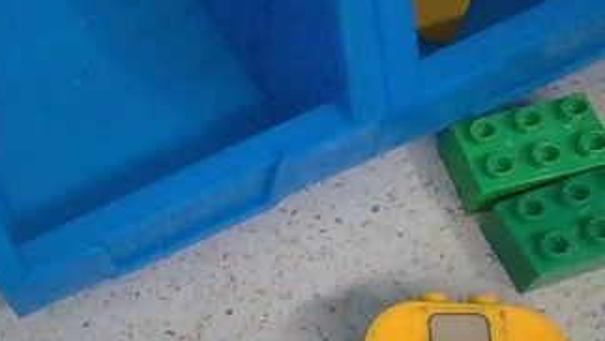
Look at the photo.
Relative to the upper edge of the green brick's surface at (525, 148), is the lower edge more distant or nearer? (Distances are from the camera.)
Nearer.
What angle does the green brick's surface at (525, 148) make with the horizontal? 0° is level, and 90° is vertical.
1 degree.
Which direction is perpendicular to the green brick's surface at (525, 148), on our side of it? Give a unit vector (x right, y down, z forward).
(0.07, -0.51, -0.86)
